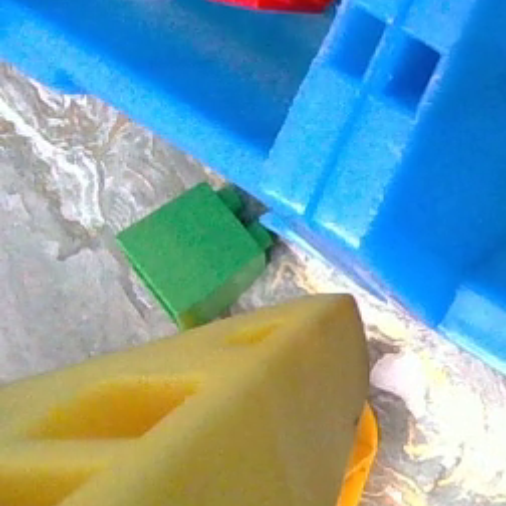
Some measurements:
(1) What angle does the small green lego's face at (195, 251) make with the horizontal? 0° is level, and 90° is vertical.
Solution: 48°
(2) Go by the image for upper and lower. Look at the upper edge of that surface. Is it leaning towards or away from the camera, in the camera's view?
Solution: away
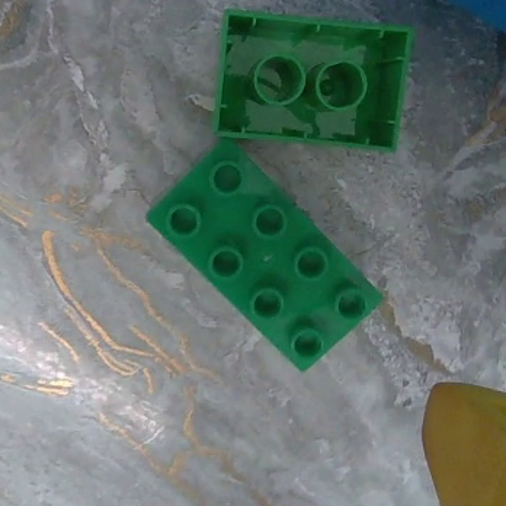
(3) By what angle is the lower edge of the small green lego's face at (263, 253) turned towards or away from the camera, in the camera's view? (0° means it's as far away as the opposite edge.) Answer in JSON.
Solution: {"direction": "away", "degrees": 13}
